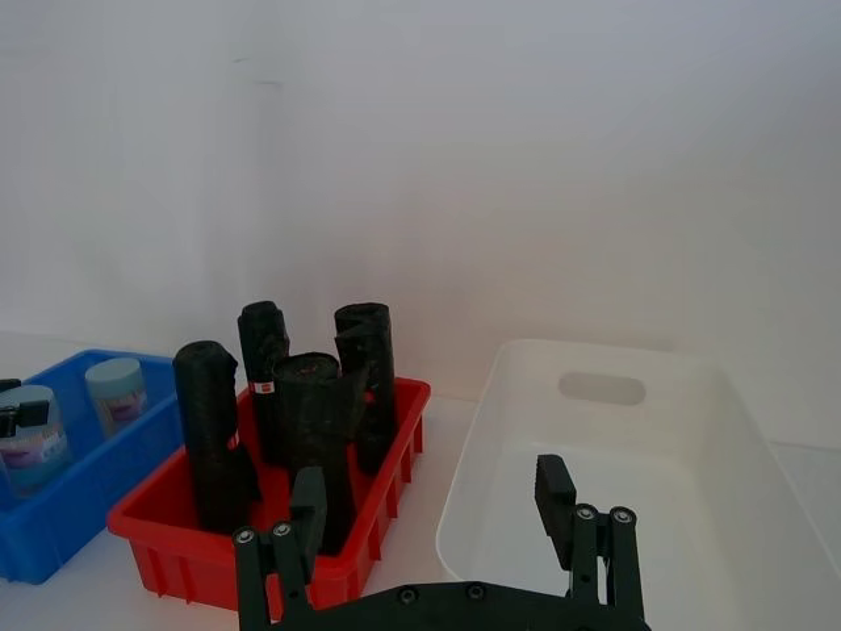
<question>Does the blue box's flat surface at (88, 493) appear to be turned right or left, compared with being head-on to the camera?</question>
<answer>Right.</answer>
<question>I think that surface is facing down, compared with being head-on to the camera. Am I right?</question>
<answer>Yes.</answer>
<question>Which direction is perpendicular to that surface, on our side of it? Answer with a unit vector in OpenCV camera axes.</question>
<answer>(0.96, 0.17, -0.21)</answer>
